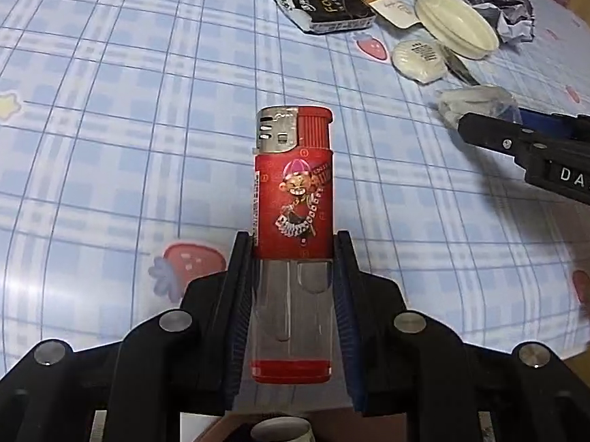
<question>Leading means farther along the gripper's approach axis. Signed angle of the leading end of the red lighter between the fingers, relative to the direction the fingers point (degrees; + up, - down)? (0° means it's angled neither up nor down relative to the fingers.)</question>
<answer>60</answer>
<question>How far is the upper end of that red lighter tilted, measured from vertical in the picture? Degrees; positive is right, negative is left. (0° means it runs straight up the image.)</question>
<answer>1</answer>
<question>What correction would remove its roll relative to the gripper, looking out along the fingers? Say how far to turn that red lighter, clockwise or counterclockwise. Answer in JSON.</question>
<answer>{"turn": "counterclockwise", "degrees": 1}</answer>
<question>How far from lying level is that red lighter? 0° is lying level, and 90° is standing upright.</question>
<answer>24°</answer>
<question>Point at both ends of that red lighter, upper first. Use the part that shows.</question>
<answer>(294, 106) and (291, 383)</answer>
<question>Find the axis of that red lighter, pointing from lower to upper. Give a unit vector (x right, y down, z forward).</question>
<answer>[0.01, -1.00, 0.05]</answer>
